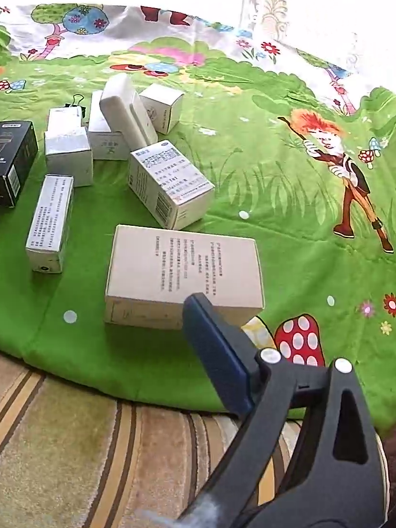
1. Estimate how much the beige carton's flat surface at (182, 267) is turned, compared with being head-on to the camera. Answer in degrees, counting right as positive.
15
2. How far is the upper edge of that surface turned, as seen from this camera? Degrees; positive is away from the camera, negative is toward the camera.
28
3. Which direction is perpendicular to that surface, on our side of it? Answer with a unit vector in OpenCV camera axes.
(0.28, -0.46, -0.84)
